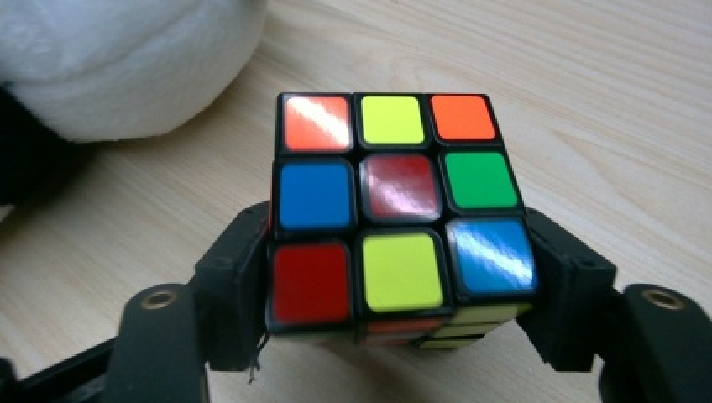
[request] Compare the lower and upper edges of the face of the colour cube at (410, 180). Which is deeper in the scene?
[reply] Upper
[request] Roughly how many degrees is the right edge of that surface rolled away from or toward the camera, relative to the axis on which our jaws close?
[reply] 3 degrees away
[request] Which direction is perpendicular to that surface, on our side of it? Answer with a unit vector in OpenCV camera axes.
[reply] [0.05, -0.44, -0.90]
